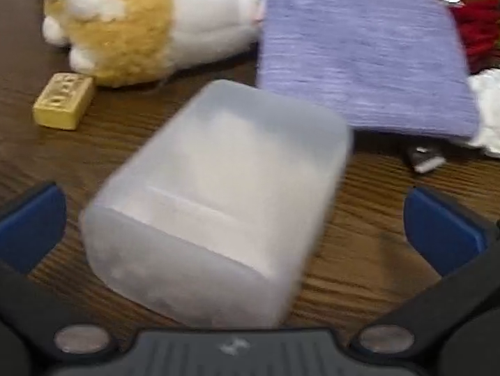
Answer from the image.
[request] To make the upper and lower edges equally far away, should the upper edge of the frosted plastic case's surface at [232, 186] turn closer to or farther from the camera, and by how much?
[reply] Turn it 45° closer to the camera.
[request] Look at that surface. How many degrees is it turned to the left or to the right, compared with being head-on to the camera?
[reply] 6° right.
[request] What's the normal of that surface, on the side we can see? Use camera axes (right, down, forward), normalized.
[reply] x=0.09, y=-0.70, z=-0.71
